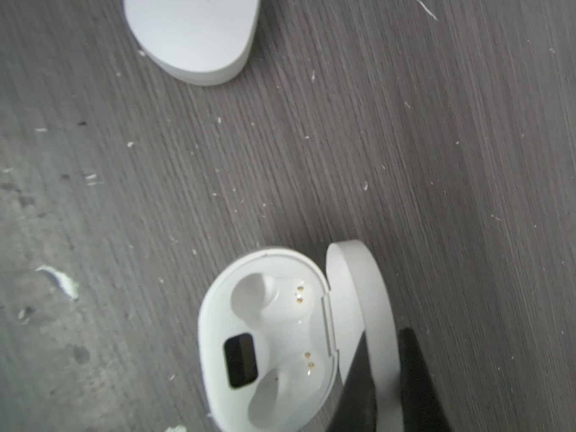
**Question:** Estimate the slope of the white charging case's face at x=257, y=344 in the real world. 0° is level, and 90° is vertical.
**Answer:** 5 degrees

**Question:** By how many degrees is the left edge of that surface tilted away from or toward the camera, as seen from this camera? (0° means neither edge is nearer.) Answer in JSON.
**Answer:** {"direction": "toward", "degrees": 2}

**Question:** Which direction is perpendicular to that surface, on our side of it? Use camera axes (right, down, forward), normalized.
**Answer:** [0.08, -0.01, -1.00]

